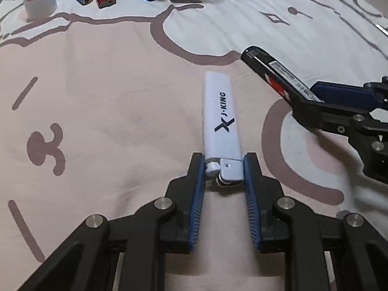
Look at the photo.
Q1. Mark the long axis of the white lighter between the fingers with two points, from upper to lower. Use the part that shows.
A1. (x=216, y=70) and (x=226, y=185)

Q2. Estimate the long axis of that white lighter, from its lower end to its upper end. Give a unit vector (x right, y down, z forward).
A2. [0.00, -0.86, 0.51]

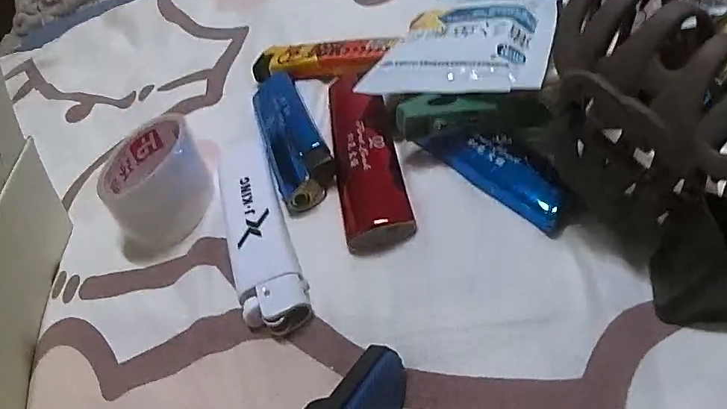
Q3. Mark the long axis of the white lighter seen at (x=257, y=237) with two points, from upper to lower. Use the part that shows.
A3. (x=241, y=139) and (x=284, y=334)

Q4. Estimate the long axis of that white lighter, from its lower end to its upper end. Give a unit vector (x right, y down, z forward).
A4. [-0.32, -0.63, 0.71]

